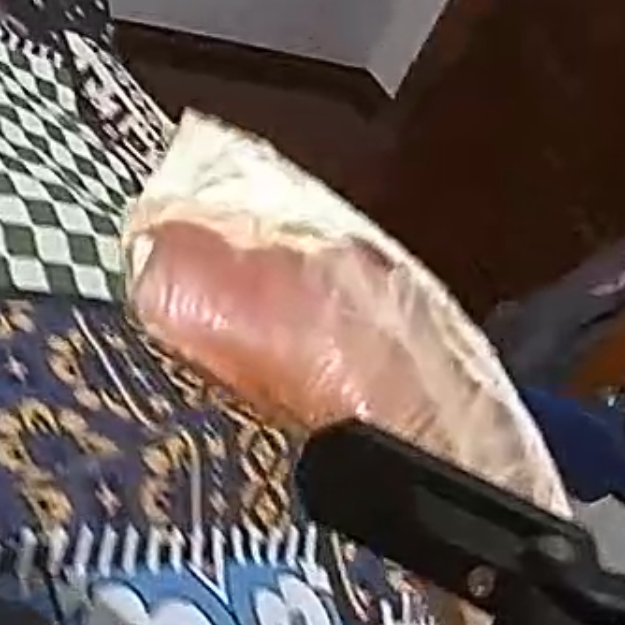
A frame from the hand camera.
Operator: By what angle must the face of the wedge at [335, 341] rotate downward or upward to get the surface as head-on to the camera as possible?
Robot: Turn it 20° down
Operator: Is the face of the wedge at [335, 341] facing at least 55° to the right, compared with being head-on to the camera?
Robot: No
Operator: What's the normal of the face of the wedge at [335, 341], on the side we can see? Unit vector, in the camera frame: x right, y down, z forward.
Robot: (0.53, -0.31, -0.79)
